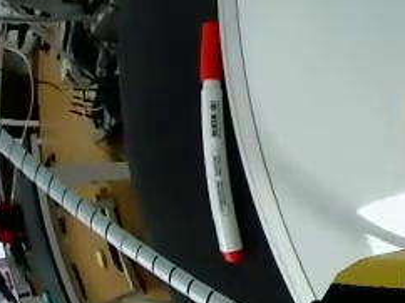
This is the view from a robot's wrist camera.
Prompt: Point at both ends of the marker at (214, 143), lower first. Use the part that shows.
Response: (236, 262) and (213, 22)

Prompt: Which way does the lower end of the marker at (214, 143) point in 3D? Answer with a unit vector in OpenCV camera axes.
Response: [0.09, 1.00, -0.01]

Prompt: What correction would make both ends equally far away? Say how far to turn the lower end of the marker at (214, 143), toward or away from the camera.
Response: turn it away from the camera by 2 deg

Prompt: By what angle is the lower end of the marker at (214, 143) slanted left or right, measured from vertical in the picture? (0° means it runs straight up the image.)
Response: right by 5 deg

